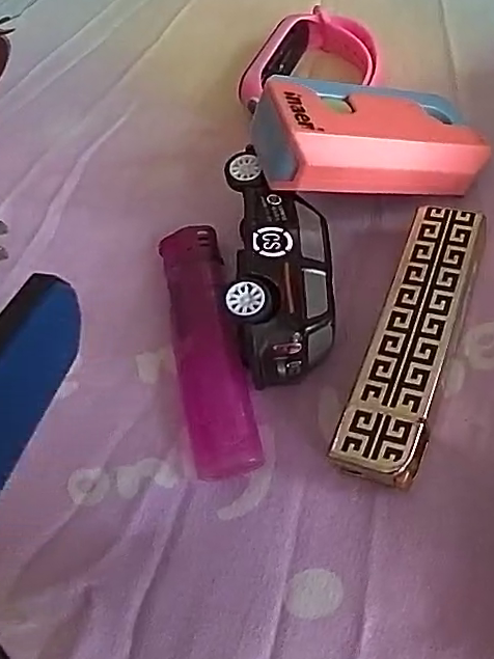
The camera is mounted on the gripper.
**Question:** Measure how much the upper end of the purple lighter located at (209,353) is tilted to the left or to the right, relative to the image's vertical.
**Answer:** 10 degrees left.

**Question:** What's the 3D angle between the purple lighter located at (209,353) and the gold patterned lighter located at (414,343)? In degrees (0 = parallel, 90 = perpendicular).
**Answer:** 33 degrees.

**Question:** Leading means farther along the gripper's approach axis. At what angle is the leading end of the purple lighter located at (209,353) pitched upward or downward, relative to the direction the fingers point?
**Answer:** 29 degrees up.

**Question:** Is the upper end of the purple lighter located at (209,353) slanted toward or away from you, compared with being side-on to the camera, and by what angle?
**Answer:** 26 degrees away.

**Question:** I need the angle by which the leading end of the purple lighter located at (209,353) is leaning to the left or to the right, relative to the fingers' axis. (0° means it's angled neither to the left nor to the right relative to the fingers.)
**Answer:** 17 degrees left.

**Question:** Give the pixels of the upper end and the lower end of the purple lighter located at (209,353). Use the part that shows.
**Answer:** (188,225) and (234,478)

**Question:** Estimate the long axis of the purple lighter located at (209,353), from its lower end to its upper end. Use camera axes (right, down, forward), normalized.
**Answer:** [-0.18, -0.88, 0.44]

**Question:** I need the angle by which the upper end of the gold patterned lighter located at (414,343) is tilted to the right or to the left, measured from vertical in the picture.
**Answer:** 17 degrees right.

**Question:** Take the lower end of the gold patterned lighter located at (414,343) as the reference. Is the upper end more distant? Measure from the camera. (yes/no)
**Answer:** Yes.

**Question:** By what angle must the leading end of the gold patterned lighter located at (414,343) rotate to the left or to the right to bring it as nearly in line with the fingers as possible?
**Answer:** Turn it 21 degrees left.

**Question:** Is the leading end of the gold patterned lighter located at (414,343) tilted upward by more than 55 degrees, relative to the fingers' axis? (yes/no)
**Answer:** No.

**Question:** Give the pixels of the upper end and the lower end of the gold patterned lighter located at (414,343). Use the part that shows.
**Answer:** (453,205) and (370,479)

